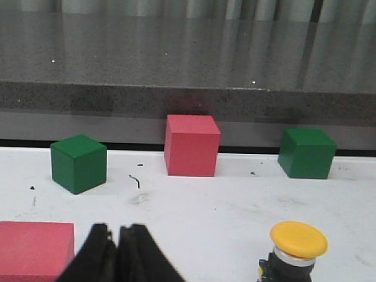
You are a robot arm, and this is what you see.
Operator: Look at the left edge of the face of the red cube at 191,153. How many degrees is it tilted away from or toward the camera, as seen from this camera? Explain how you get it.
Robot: Normal (right, down, forward): [0.12, 0.42, -0.90]
Result: 8° toward
